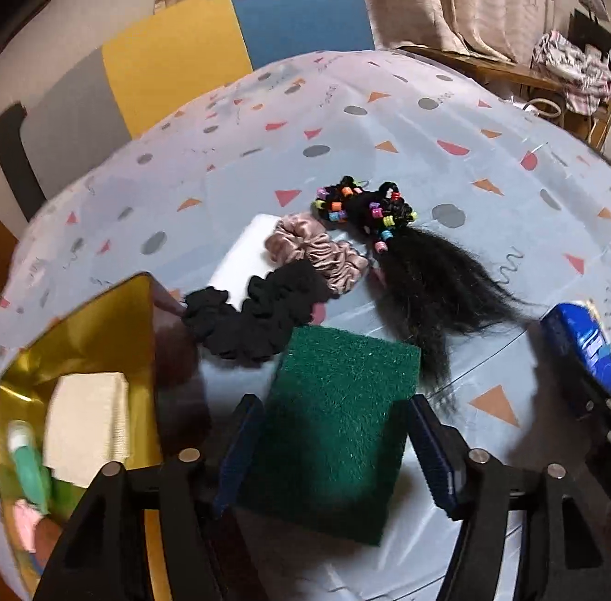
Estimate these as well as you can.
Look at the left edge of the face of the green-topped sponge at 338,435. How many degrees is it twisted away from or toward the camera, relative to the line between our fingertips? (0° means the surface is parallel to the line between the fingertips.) 5 degrees away from the camera.
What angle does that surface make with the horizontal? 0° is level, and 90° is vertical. 3 degrees.
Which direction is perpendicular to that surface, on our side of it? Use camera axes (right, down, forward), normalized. (-0.16, -0.56, -0.81)
